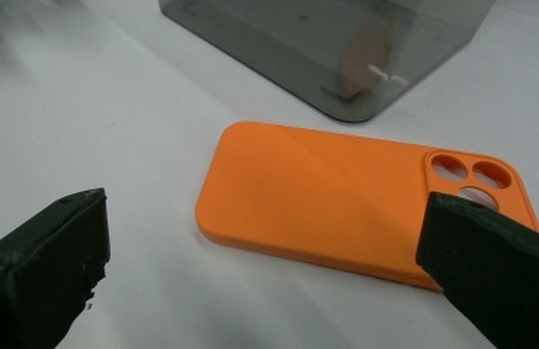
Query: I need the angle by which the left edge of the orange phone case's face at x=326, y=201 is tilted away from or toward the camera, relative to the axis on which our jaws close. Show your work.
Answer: Normal (right, down, forward): [0.06, -0.58, -0.81]
Line between the fingertips: [0.99, 0.01, 0.13]
Result: 3 degrees away from the camera
